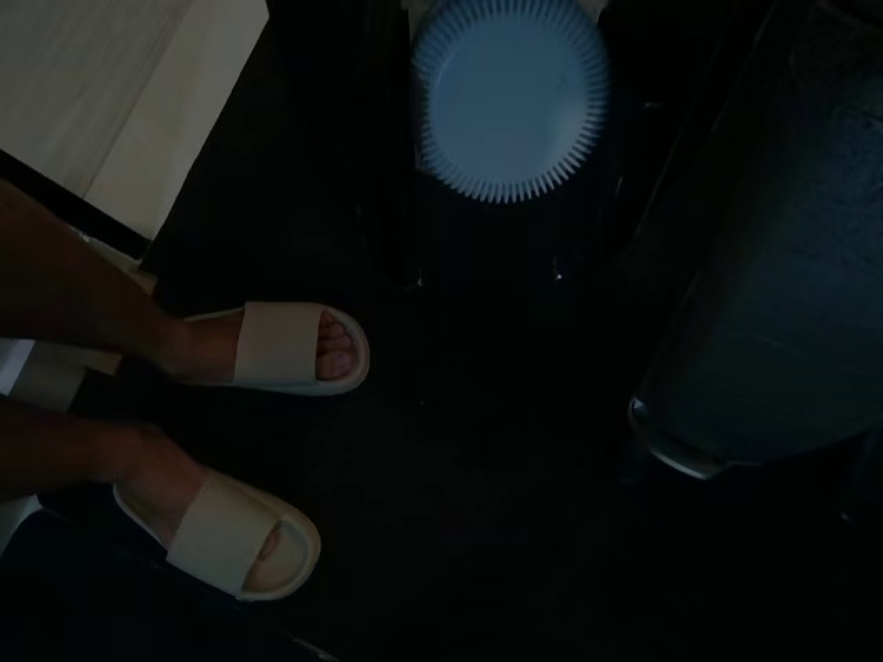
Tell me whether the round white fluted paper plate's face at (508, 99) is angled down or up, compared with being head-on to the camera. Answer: Down.
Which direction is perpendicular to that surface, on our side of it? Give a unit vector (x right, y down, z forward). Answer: [-0.07, 0.59, -0.81]
